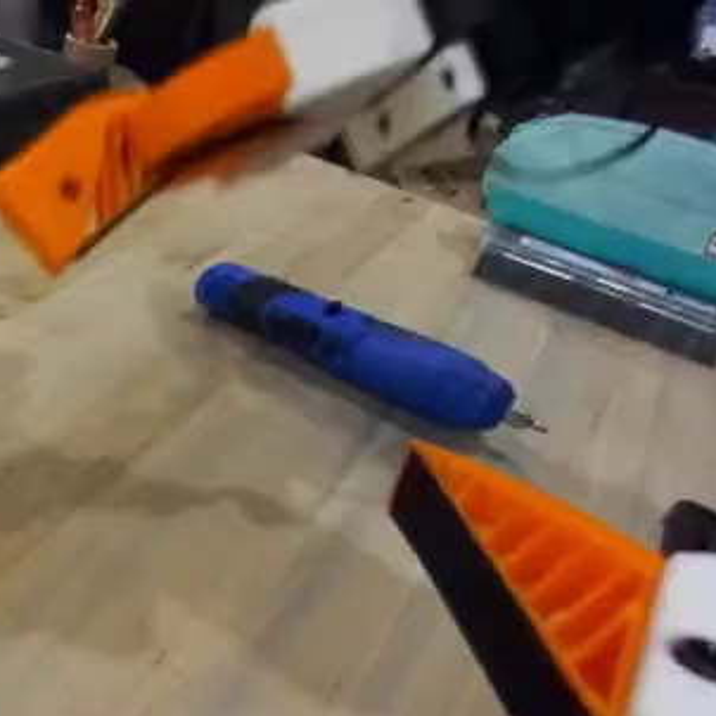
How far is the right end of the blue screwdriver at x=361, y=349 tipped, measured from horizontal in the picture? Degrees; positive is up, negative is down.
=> -24
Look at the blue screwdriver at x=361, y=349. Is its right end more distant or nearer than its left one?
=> Nearer
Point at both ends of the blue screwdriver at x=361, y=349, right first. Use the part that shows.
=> x=543, y=431 and x=200, y=277
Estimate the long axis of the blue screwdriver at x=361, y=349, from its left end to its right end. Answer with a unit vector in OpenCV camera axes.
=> [0.88, 0.44, -0.18]
